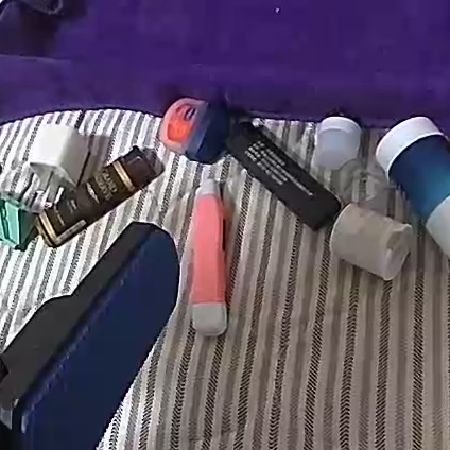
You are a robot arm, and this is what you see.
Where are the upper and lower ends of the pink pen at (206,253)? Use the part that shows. (206,172) and (209,334)
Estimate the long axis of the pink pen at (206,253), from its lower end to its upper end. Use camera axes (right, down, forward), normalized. [-0.01, -0.86, 0.52]
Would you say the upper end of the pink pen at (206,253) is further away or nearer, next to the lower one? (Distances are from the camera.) further away
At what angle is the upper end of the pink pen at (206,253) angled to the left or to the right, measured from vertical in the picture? left by 1°
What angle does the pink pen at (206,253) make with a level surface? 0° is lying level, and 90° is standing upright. 1°
